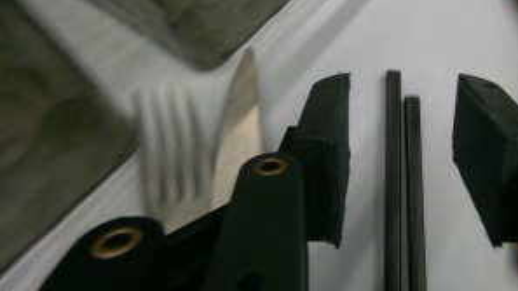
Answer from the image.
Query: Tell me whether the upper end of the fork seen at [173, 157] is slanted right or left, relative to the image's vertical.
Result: Left.
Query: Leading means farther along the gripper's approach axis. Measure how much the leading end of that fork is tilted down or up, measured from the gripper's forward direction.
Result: Up by 36 deg.
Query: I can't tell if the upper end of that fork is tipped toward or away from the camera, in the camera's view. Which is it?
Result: Away.
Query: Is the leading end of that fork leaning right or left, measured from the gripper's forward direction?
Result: Left.
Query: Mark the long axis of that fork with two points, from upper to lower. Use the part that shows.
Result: [161, 89] and [186, 227]
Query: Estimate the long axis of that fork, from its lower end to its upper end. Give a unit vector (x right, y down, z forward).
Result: [-0.28, -0.81, 0.51]
